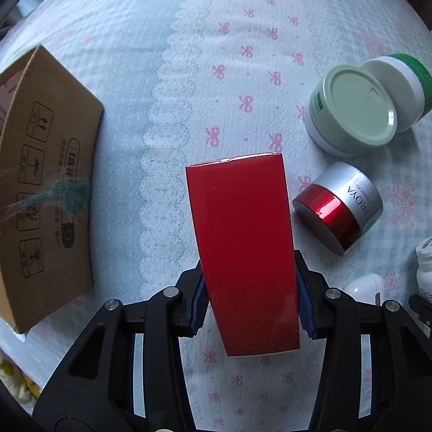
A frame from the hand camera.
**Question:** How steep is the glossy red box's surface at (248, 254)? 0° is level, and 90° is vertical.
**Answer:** 7°

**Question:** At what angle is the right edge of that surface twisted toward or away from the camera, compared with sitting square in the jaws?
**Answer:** 0°

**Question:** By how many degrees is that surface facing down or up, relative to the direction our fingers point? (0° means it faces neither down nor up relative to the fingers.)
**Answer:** Up by 11°

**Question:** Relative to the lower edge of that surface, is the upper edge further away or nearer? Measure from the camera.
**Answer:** Nearer

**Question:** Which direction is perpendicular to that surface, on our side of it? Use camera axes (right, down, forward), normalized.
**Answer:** [-0.17, 0.14, -0.98]

